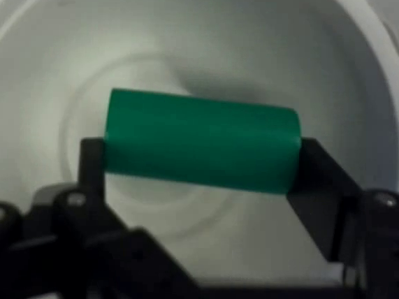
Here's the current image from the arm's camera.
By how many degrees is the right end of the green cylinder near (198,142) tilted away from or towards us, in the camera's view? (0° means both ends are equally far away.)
away from us by 4 degrees

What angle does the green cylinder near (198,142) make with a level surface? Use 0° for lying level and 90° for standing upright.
5 degrees

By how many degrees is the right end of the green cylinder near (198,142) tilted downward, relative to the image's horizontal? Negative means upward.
8

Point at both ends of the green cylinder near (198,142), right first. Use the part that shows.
(299,156) and (104,128)

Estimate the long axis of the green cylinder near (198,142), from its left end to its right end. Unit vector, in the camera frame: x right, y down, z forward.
x=0.99, y=0.14, z=0.07

